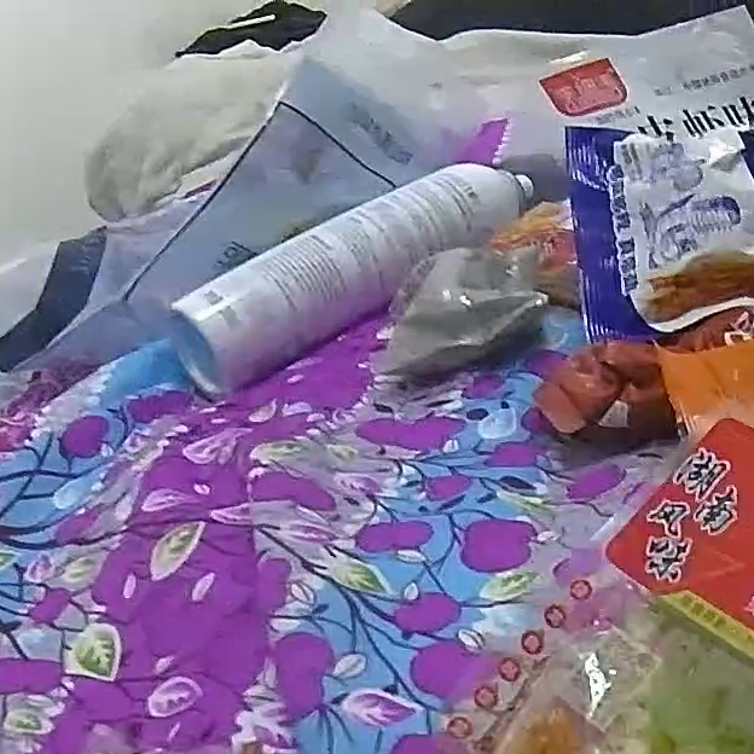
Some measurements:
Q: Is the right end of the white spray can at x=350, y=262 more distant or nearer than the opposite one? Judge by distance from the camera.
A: More distant.
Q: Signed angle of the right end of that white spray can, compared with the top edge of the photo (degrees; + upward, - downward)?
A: 29
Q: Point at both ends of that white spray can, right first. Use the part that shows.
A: x=525, y=174 and x=182, y=365
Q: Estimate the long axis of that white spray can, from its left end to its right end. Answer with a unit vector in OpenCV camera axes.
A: [0.74, -0.50, 0.45]
